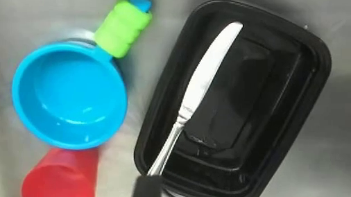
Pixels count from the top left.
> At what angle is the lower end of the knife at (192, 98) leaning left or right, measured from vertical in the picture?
27 deg left
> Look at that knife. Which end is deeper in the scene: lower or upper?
the lower end
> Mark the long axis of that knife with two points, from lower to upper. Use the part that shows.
(152, 176) and (234, 19)
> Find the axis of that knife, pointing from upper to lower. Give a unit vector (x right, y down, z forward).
x=-0.45, y=0.88, z=0.17
